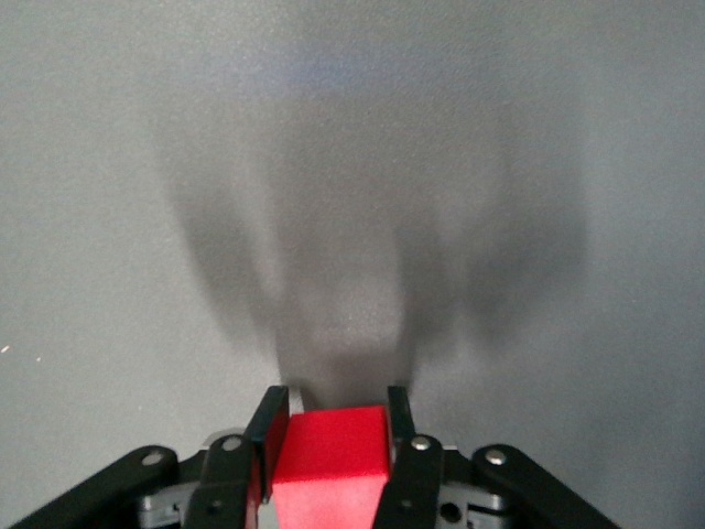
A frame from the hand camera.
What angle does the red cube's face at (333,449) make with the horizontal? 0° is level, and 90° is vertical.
85 degrees.
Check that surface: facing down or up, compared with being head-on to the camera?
Up.
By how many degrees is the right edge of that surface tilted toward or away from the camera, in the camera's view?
8 degrees toward.
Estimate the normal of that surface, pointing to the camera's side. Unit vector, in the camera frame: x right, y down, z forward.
[-0.07, -0.94, -0.33]
